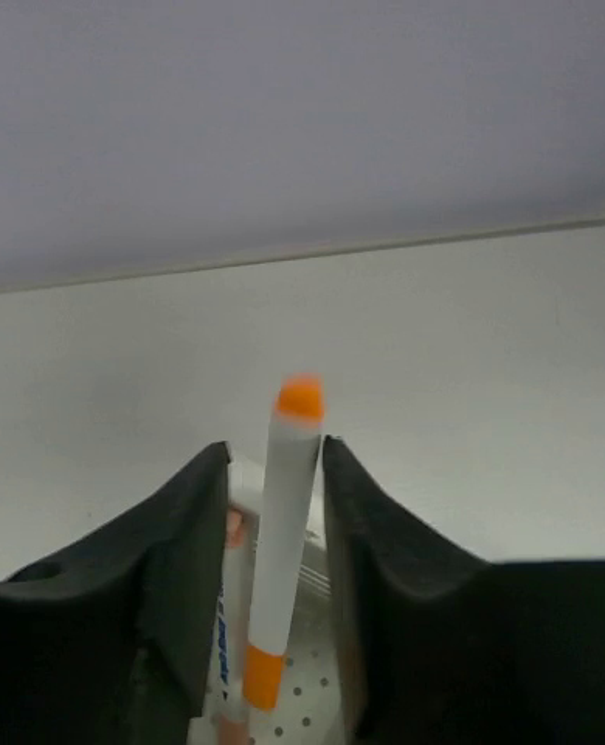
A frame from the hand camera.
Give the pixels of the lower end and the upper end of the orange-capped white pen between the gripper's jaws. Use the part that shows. (256, 723) and (305, 375)
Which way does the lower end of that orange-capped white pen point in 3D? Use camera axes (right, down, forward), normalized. x=-0.13, y=0.96, z=0.26
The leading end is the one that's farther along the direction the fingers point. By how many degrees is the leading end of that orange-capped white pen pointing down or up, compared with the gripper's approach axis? Up by 55°
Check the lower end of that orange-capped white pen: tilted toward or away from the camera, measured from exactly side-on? Away
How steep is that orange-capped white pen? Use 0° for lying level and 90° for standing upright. 44°
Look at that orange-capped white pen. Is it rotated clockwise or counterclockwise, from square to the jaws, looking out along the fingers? Clockwise
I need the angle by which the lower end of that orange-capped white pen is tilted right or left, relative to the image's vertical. Left by 8°
